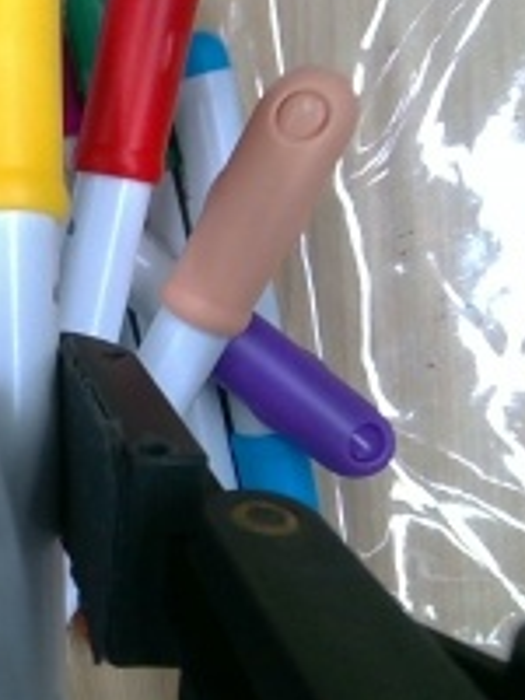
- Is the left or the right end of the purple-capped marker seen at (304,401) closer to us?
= the left end
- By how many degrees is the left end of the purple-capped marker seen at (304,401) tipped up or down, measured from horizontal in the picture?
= 38° up
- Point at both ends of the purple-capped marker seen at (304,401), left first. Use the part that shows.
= (229,343) and (385,464)
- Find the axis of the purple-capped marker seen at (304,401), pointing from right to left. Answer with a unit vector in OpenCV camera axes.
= (-0.73, -0.61, -0.32)
